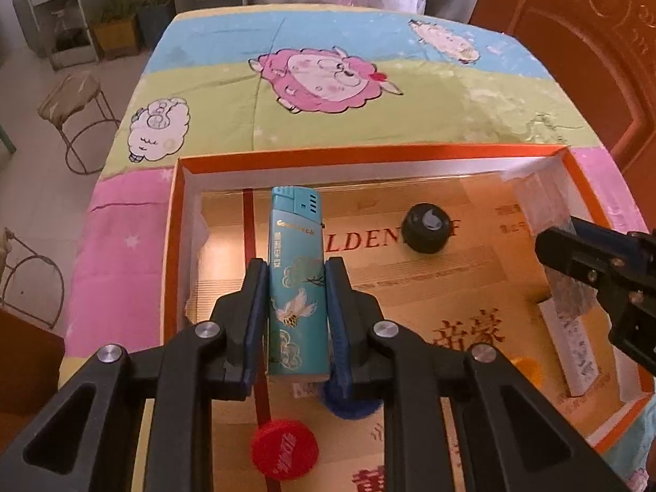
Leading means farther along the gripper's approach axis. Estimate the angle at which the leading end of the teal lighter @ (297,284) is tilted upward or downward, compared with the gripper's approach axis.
35 degrees up
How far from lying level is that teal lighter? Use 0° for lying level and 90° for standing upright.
1 degree
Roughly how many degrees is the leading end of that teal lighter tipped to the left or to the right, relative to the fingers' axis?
1 degree left
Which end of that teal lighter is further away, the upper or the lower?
upper
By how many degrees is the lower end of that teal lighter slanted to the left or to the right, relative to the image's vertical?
1 degree right
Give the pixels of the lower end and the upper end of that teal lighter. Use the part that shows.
(299,382) and (295,185)
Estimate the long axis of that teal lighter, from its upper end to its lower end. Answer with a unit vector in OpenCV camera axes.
[0.07, 0.88, -0.47]
